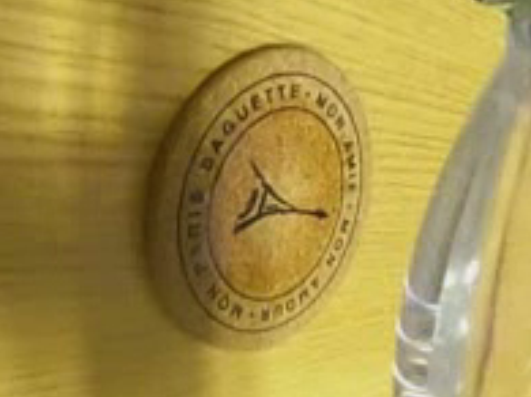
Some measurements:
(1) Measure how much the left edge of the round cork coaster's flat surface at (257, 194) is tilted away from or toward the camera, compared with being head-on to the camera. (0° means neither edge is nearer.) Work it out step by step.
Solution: Normal (right, down, forward): [0.69, 0.03, -0.73]
Result: toward by 43°
